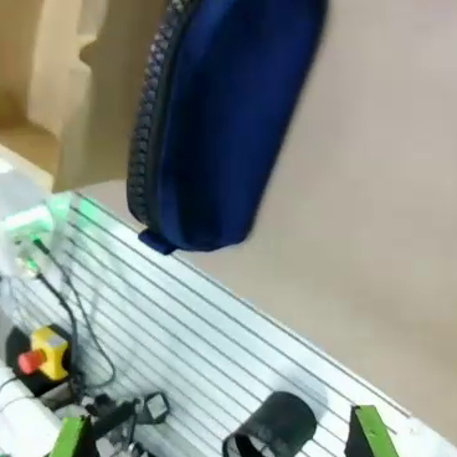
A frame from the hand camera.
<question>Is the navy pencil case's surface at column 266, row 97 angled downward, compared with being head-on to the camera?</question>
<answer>yes</answer>
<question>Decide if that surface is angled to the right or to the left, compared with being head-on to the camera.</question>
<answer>right</answer>
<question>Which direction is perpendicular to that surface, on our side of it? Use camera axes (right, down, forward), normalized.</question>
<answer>x=0.48, y=0.57, z=-0.67</answer>
